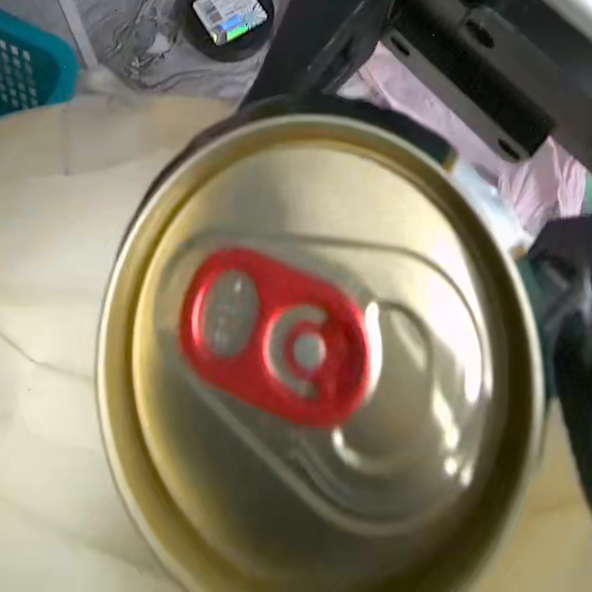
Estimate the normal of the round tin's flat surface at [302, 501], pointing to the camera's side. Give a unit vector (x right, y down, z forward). x=-0.11, y=0.10, z=-0.99
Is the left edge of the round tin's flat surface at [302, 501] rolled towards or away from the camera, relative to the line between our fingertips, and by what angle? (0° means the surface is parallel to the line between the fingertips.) 9° away
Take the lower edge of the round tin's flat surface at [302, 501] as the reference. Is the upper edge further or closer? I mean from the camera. closer
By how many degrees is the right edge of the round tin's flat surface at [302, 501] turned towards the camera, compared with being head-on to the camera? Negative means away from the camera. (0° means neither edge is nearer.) 6
